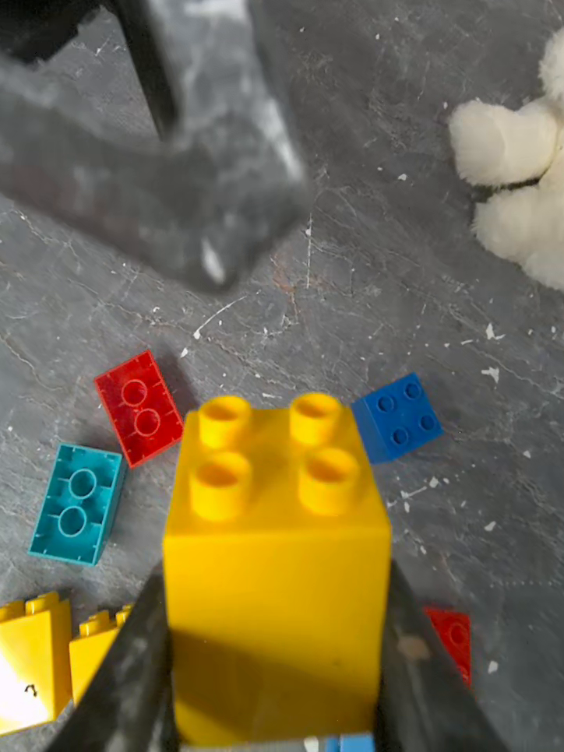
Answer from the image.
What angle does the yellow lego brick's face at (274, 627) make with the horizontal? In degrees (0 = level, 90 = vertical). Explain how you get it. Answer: Normal (right, down, forward): [0.00, 0.37, -0.93]
Up: [0.10, -0.20, -0.98]
Result: 33°
